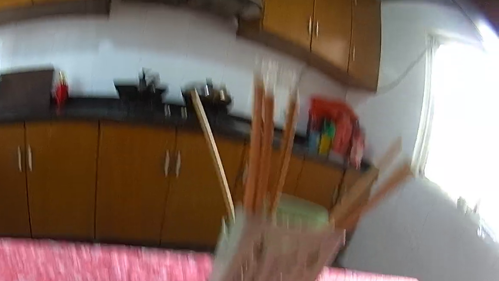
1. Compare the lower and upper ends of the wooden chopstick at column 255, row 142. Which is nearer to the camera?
upper
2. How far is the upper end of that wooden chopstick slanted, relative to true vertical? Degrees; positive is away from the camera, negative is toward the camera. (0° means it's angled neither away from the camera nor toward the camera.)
-27
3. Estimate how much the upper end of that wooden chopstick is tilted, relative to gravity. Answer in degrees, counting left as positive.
8
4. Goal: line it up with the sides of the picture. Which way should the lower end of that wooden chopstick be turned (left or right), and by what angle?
turn it 5° right
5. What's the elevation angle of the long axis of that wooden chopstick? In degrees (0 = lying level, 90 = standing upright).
62°
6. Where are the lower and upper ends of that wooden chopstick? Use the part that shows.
column 247, row 211 and column 259, row 74
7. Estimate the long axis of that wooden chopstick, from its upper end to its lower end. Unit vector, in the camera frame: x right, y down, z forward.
(-0.09, 0.85, 0.52)
